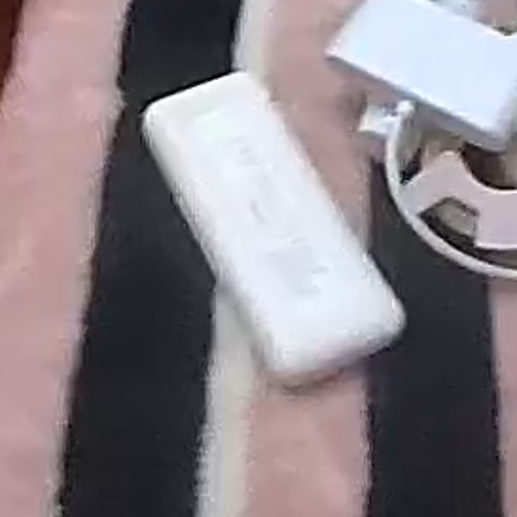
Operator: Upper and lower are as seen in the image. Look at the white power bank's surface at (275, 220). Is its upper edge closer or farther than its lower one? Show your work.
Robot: Normal (right, down, forward): x=0.04, y=-0.33, z=-0.94
Result: Farther
